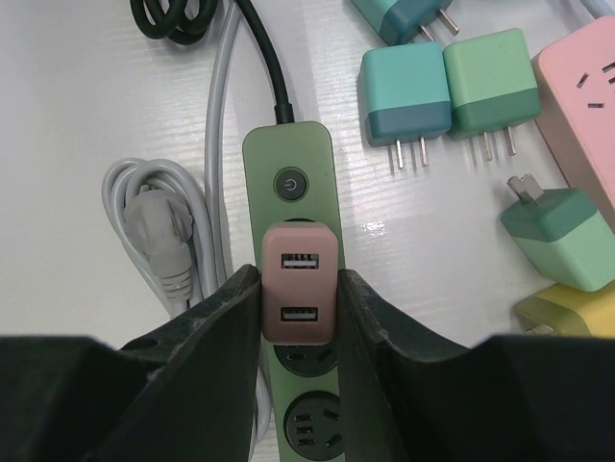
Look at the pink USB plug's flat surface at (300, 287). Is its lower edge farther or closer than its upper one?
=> farther
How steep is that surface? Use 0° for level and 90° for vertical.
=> 6 deg
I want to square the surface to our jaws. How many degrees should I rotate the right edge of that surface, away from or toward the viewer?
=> turn it 3 deg toward the viewer
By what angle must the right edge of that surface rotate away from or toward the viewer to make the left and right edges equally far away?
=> turn it 2 deg toward the viewer
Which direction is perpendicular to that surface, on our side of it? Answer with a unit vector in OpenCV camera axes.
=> (0.06, 0.07, -1.00)
